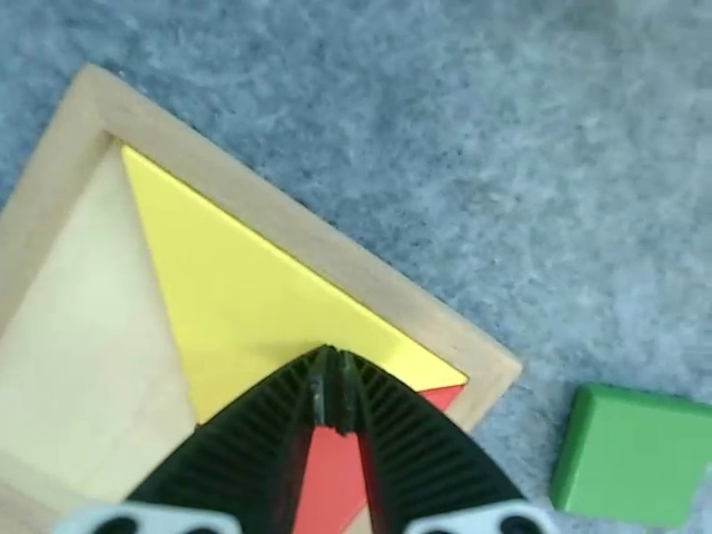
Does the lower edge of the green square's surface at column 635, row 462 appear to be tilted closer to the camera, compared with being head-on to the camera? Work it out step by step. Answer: Normal (right, down, forward): x=-0.05, y=0.24, z=-0.97
Result: No.
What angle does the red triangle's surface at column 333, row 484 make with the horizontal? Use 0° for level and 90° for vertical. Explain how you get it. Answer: Normal (right, down, forward): x=0.00, y=0.30, z=-0.96
Up: x=-0.01, y=0.25, z=-0.97
Result: 3 degrees.
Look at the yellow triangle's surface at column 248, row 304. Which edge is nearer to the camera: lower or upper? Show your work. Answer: Normal (right, down, forward): x=-0.03, y=0.27, z=-0.96
Result: The upper edge.
